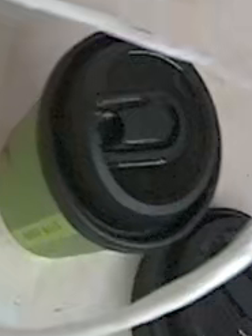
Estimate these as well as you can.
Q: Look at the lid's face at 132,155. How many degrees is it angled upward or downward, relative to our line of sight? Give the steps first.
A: Normal (right, down, forward): x=0.48, y=-0.22, z=-0.85
Result: Up by 15°.
